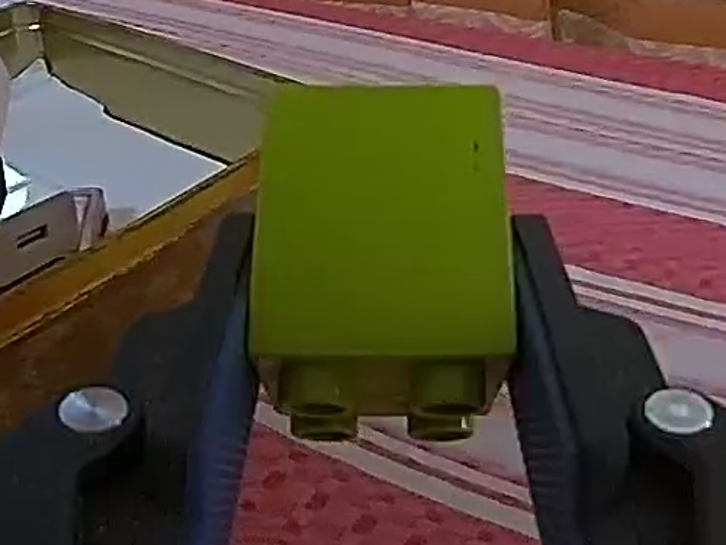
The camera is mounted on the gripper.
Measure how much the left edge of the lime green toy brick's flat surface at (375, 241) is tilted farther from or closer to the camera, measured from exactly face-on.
1° farther
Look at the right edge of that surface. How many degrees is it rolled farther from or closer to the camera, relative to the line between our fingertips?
1° closer
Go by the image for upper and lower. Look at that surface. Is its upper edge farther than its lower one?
yes
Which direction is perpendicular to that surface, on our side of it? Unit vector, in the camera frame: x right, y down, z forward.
[-0.02, -0.35, -0.94]
